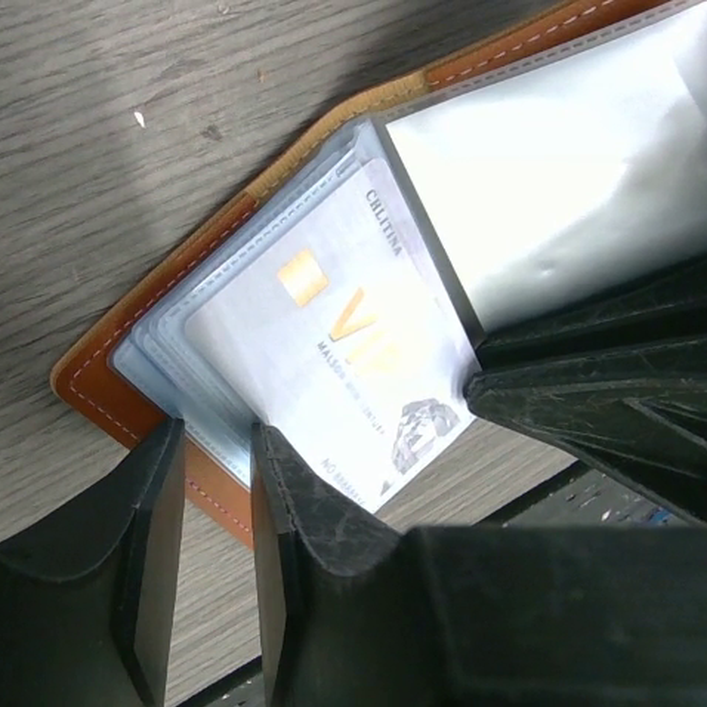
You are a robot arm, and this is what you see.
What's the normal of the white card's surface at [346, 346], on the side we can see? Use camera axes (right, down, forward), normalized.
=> (0.51, 0.41, -0.75)
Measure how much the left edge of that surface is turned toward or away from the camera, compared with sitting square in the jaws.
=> Toward by 21 degrees
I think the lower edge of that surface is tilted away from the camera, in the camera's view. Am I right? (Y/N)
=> Y
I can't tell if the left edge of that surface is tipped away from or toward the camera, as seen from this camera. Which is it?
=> Toward
